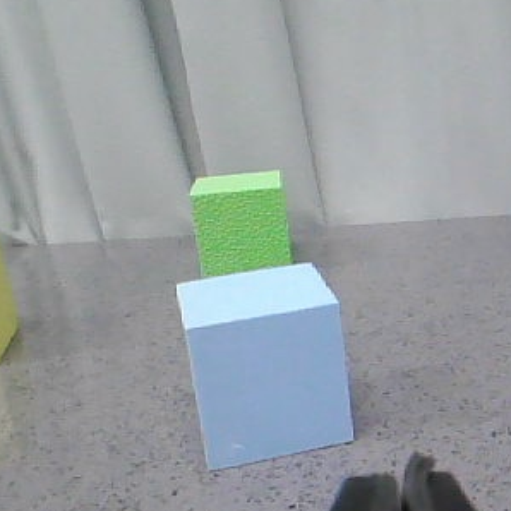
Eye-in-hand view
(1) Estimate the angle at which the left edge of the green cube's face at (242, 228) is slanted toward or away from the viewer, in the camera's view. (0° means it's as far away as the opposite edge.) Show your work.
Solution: Normal (right, down, forward): (0.00, 0.30, -0.95)
Result: 1 deg away
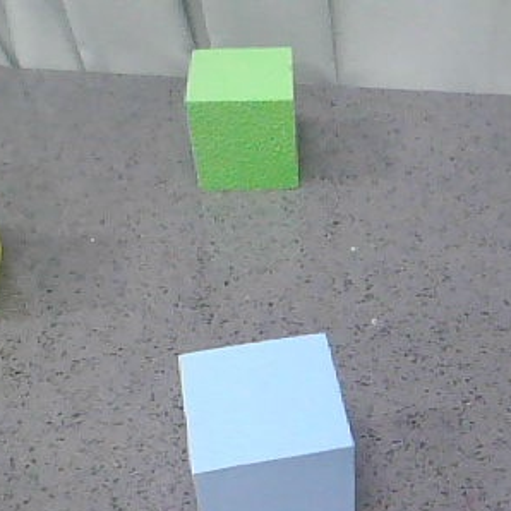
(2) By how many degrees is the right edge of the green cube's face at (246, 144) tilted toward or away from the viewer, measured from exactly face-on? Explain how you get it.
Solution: Normal (right, down, forward): (-0.02, 0.66, -0.75)
Result: 2 deg toward
